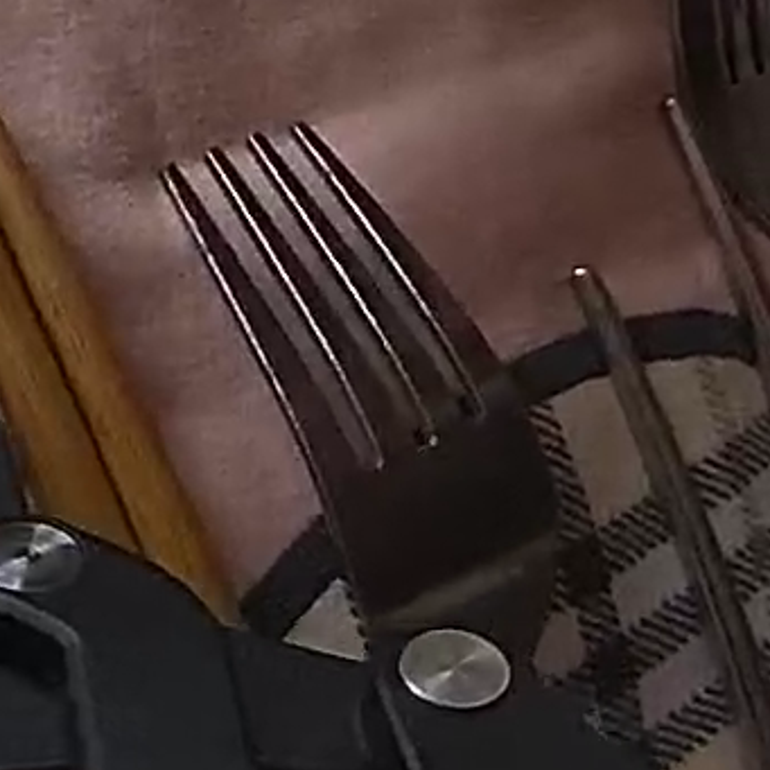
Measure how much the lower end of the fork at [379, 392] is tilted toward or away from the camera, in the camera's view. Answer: away by 3 degrees
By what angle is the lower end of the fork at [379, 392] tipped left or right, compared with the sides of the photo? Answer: right by 30 degrees
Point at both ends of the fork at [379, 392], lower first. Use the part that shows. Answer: [522, 655] and [225, 132]
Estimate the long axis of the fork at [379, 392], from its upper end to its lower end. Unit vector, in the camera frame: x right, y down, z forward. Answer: (0.52, 0.85, 0.04)
